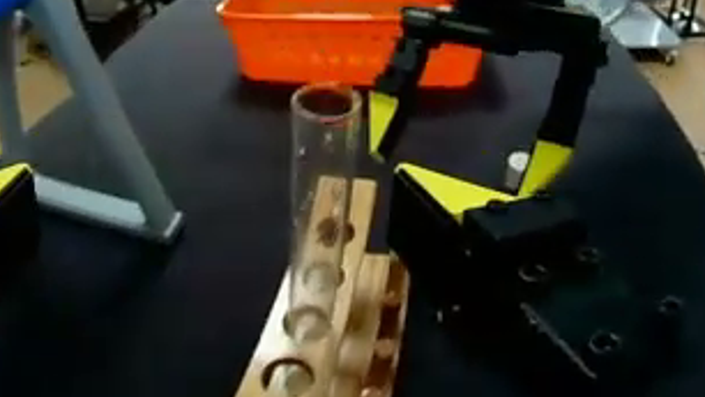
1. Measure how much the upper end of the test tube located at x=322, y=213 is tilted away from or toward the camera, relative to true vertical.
toward by 2 degrees
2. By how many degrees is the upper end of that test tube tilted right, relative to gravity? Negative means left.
1
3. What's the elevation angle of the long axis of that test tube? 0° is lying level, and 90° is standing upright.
87 degrees
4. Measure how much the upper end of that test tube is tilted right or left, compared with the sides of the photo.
right by 4 degrees
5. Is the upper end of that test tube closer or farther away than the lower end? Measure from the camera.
closer
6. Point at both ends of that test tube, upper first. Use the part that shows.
x=327, y=84 and x=310, y=340
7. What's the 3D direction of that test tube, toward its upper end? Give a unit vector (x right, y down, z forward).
[0.06, -0.69, -0.72]
